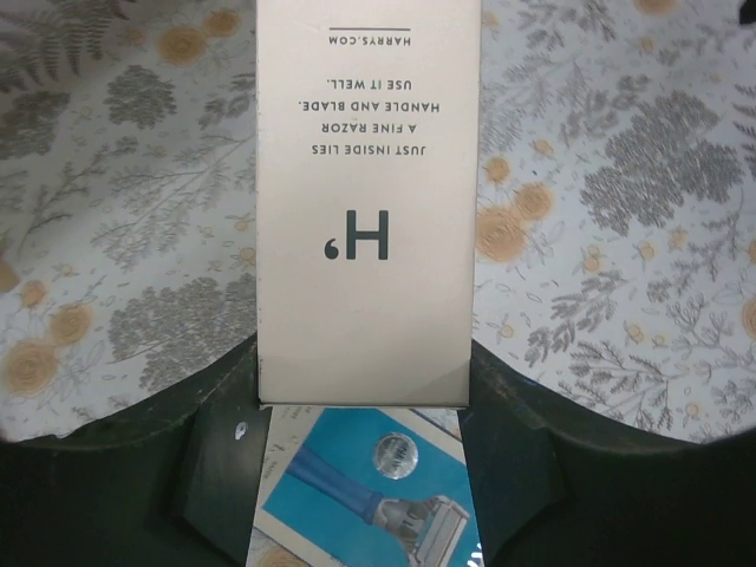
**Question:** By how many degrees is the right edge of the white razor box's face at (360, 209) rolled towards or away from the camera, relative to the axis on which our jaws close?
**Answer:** away by 1°

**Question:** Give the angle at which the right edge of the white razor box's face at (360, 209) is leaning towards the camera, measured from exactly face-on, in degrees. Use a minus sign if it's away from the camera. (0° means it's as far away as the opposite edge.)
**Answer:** 0

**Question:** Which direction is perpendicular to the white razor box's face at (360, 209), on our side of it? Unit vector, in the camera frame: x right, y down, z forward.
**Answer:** (0.03, 0.03, -1.00)

